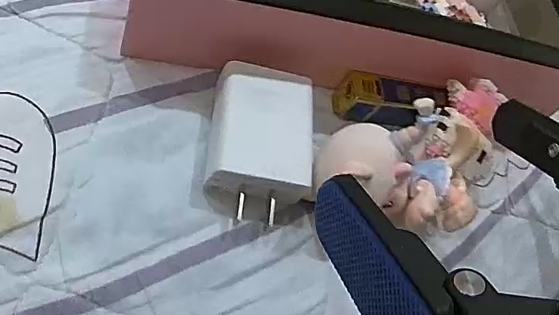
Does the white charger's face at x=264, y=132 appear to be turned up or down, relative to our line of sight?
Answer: up
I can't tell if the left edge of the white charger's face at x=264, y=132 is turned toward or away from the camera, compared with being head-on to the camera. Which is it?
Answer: toward the camera
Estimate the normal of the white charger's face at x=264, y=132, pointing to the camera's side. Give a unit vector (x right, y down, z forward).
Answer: (0.35, -0.40, -0.85)
